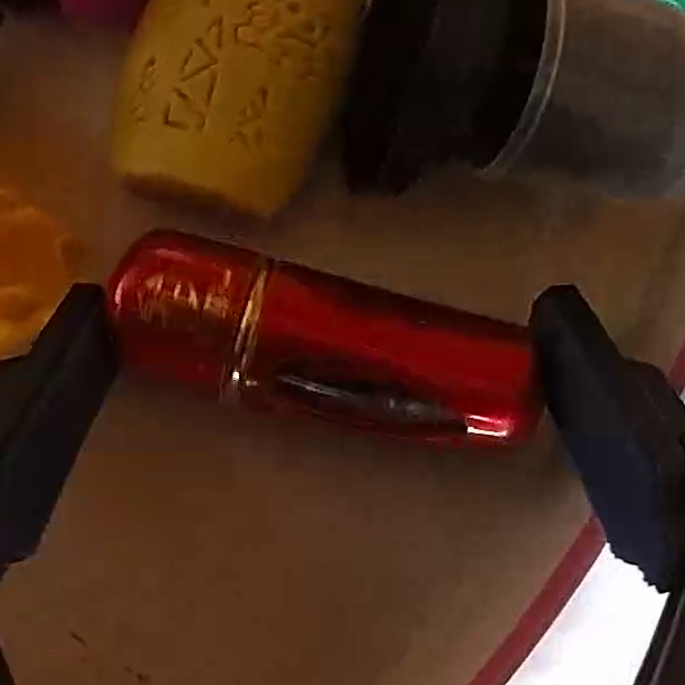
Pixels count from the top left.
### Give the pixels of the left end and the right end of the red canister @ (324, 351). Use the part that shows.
(109, 280) and (543, 404)

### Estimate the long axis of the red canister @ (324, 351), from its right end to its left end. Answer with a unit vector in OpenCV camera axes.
(-0.96, -0.28, -0.04)

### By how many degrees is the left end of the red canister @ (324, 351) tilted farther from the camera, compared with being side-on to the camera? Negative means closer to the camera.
-1

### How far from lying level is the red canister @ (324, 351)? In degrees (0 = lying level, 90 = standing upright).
0 deg

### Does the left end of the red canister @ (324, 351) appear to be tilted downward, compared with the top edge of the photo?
no

